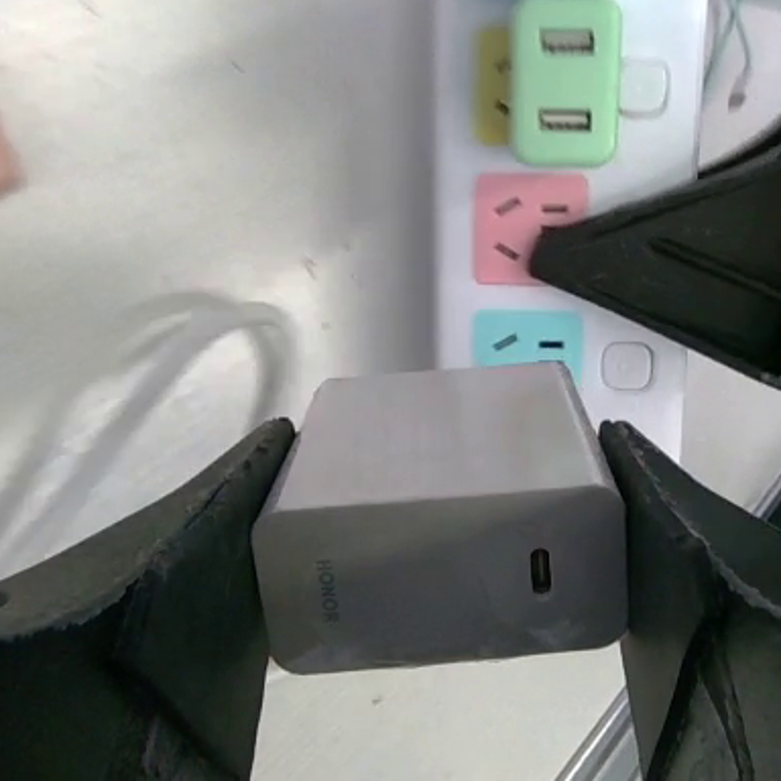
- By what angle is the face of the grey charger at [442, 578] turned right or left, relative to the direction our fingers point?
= 3° right
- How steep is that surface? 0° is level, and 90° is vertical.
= 39°
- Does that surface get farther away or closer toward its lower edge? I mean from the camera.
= farther away
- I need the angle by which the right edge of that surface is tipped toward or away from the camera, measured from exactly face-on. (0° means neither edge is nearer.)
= 0°
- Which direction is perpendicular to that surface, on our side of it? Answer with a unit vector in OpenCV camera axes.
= (-0.07, 0.27, -0.96)
